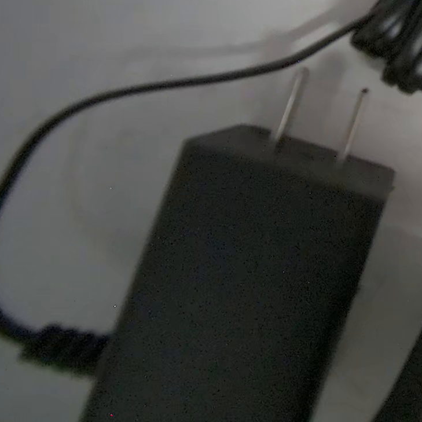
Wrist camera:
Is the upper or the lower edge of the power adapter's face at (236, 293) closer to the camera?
the upper edge
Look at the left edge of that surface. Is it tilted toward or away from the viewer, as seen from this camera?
away from the viewer
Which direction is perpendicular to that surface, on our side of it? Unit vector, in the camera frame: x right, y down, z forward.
x=-0.38, y=0.25, z=-0.89
